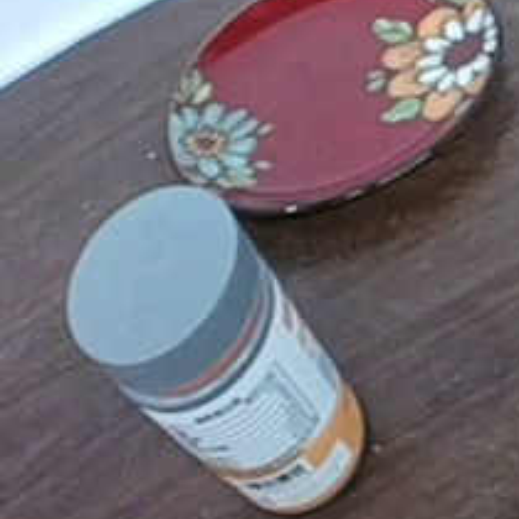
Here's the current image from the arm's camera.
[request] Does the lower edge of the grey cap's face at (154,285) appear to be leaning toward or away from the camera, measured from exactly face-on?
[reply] Toward the camera.
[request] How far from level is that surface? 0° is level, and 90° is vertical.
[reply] 1°.
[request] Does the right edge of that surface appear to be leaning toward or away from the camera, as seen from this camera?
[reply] Toward the camera.
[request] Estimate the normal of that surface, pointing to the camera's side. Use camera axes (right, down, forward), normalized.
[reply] (-0.37, -0.56, -0.74)
